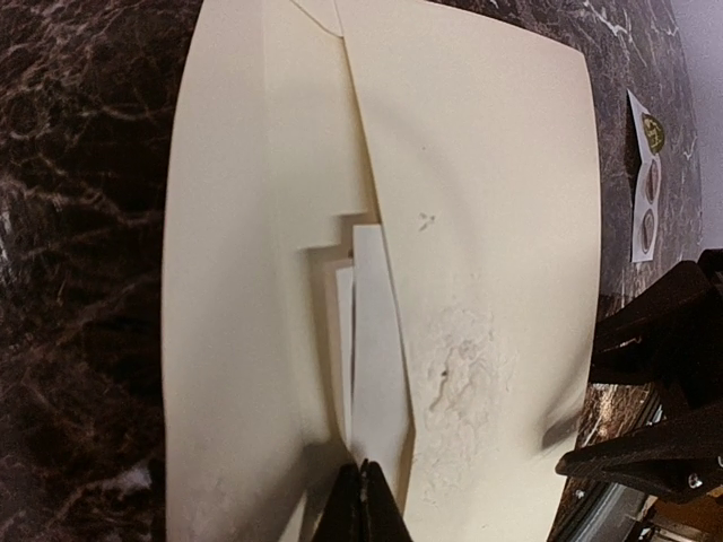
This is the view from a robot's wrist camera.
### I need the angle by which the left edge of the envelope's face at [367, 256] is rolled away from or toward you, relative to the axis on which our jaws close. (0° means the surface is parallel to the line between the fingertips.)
31 deg toward.

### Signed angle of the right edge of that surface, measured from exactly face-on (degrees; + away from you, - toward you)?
33

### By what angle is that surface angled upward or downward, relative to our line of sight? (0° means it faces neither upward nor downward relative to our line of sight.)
4 deg down.

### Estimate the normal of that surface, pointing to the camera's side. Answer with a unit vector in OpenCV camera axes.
[0.53, 0.09, -0.84]

